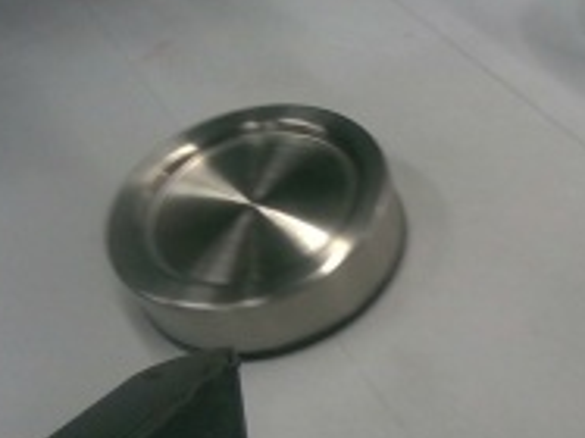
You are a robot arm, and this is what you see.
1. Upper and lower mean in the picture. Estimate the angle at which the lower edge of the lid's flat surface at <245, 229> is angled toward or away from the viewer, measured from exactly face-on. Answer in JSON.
{"direction": "toward", "degrees": 43}
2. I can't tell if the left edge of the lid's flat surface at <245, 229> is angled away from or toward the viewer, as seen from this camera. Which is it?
away
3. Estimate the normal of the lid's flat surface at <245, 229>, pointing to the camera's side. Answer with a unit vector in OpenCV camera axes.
[-0.30, -0.65, -0.69]
